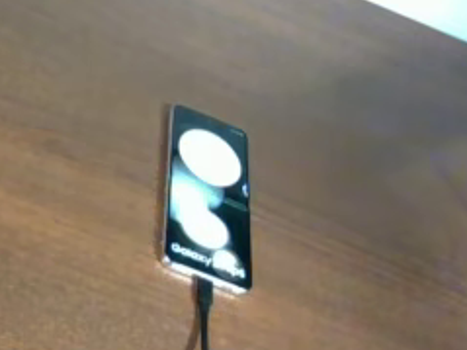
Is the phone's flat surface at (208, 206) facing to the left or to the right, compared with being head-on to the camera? right
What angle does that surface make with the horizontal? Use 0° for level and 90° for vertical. 1°
